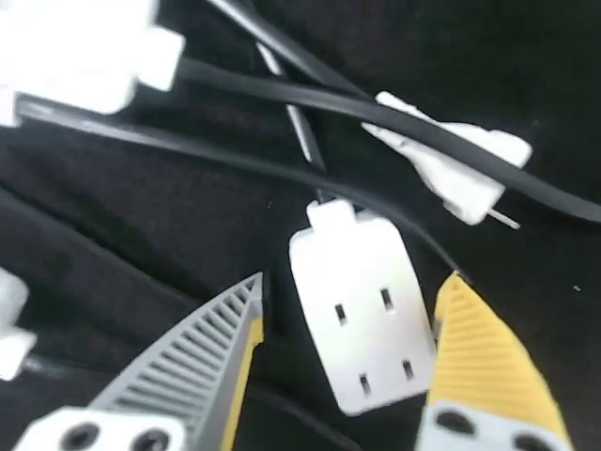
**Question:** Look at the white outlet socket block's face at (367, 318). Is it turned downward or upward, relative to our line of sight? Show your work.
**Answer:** Normal (right, down, forward): x=0.06, y=0.11, z=-0.99
Result: downward

